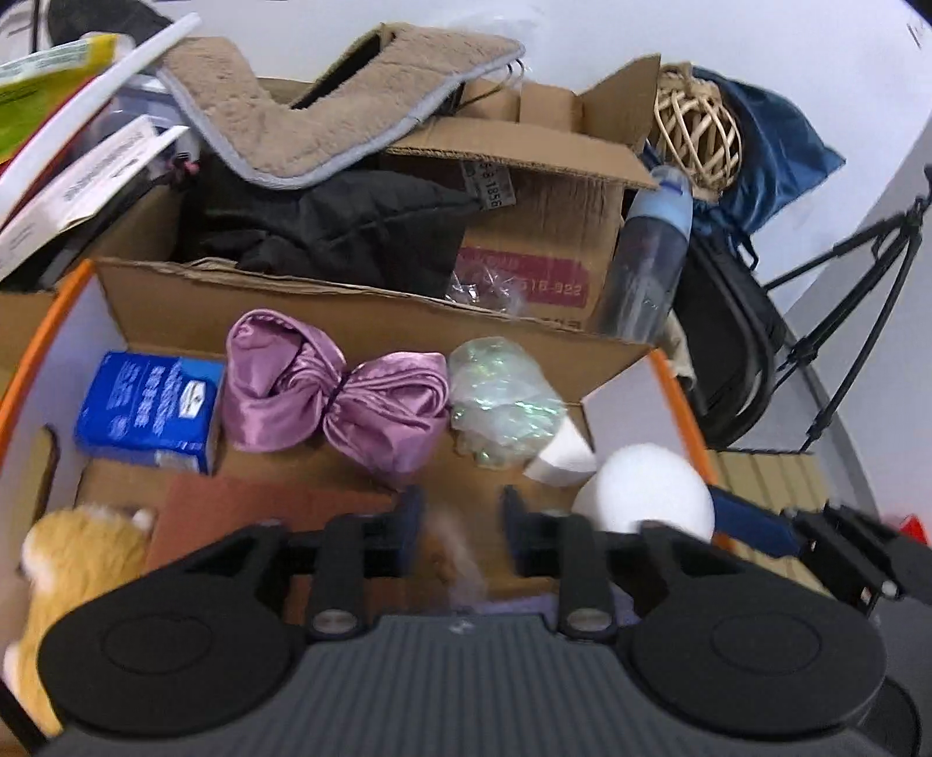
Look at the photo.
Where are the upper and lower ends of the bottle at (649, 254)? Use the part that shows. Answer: (674, 166) and (621, 341)
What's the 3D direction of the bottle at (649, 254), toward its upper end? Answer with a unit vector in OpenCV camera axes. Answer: (0.38, -0.93, 0.01)
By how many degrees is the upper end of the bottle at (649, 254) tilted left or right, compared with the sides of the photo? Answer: Right by 17°
